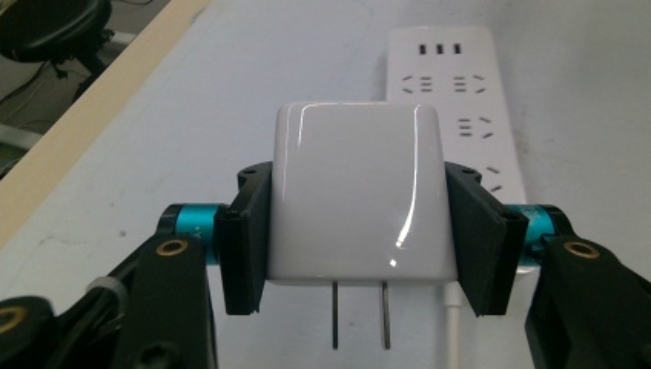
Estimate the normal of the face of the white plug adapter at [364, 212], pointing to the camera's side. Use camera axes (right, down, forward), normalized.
[-0.01, -0.28, -0.96]
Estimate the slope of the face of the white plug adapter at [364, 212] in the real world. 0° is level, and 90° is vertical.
15 degrees
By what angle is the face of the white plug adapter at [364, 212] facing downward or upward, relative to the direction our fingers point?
34 degrees up
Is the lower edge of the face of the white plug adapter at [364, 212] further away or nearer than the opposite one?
nearer
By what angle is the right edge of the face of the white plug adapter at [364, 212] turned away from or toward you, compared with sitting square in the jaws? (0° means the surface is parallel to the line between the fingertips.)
1 degree toward
